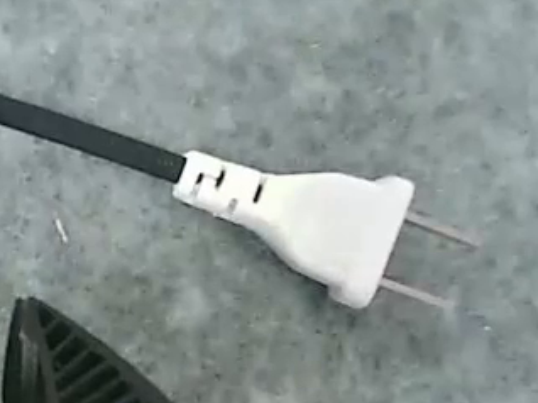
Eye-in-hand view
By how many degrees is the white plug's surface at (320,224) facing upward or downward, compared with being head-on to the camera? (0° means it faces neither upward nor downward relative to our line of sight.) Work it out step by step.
Normal (right, down, forward): [0.07, -0.14, -0.99]
Result: 6° upward.

